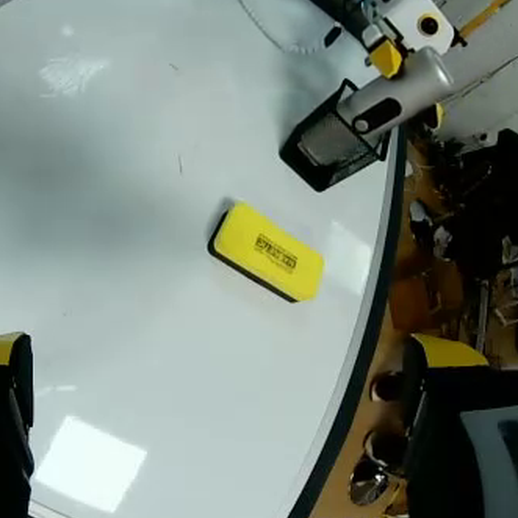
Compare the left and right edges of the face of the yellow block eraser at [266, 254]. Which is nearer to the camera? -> Left.
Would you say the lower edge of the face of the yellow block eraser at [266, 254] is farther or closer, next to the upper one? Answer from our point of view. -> Closer.
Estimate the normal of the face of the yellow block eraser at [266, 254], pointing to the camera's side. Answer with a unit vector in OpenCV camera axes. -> x=0.44, y=-0.15, z=-0.88
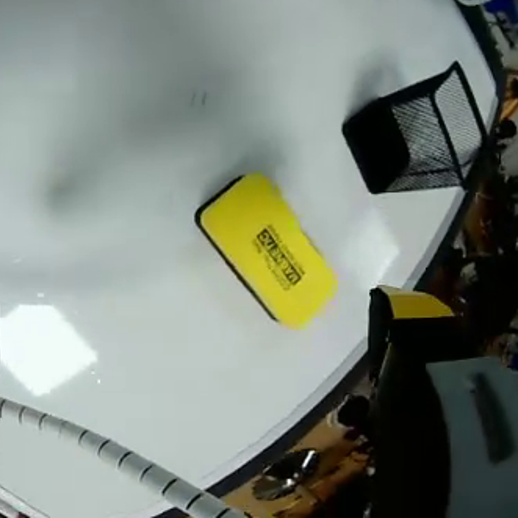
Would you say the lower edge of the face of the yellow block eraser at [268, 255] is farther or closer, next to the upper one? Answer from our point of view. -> Farther.
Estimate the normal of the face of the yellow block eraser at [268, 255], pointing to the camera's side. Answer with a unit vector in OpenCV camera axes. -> x=0.39, y=0.16, z=-0.91
